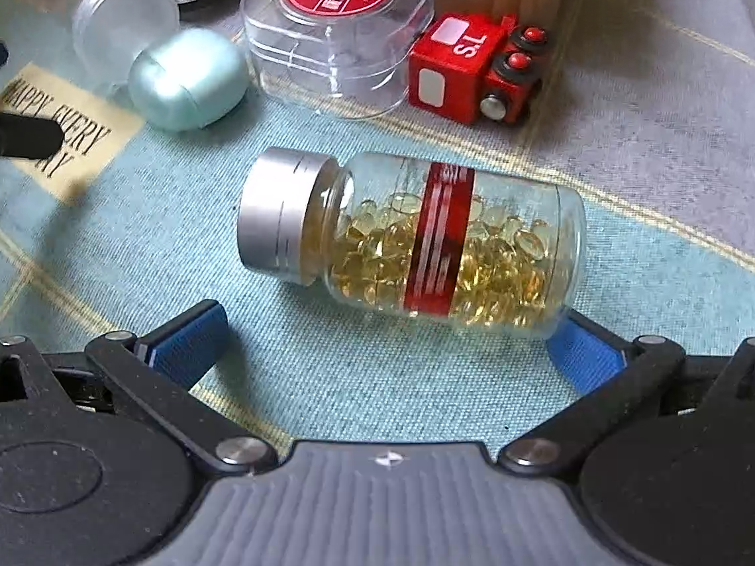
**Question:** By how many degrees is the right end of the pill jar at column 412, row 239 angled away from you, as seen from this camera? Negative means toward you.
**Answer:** -7

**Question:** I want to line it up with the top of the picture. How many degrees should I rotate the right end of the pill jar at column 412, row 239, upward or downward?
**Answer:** Turn it upward by 13 degrees.

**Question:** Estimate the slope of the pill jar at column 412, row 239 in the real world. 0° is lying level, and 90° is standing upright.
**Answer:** 3 degrees.

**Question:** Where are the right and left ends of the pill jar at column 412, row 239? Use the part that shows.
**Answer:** column 583, row 277 and column 240, row 197

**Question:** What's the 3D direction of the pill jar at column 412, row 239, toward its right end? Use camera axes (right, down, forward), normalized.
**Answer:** [0.96, 0.24, -0.16]

